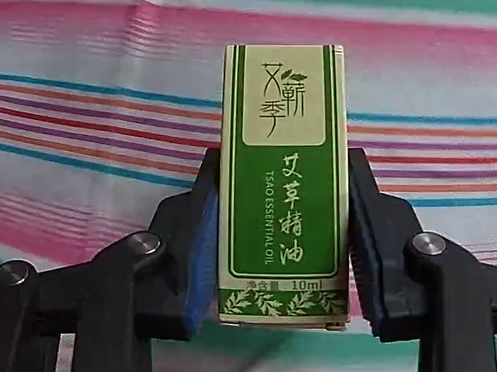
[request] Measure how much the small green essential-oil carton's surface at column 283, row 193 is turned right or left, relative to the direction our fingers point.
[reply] 5 degrees left.
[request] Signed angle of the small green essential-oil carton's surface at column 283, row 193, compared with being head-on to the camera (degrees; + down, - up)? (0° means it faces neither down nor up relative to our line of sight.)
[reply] -7
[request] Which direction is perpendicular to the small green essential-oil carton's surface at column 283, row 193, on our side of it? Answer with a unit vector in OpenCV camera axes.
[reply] [-0.14, -0.13, -0.98]
